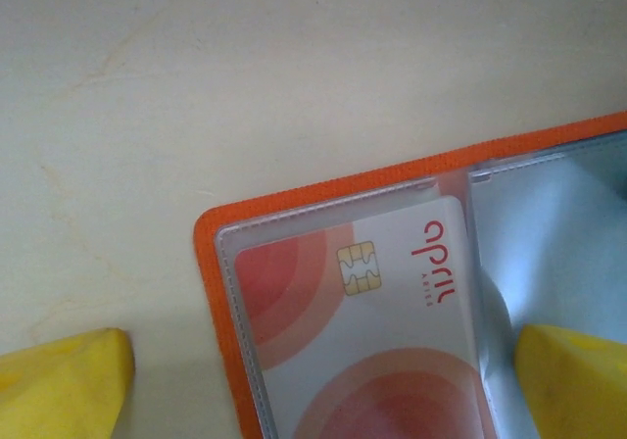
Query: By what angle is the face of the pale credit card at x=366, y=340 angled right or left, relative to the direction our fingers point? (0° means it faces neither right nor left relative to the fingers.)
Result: 2° right
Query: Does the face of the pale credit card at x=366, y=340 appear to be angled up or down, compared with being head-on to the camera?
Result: down
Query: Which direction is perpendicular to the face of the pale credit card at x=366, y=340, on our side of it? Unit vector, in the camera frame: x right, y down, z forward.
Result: [0.02, 0.08, -1.00]
